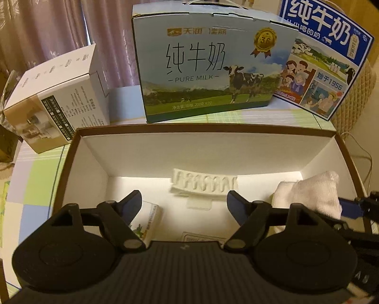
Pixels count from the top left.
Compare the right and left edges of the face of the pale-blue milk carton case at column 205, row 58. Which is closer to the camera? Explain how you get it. Normal (right, down, forward): x=0.26, y=0.81, z=-0.52
Result: Left
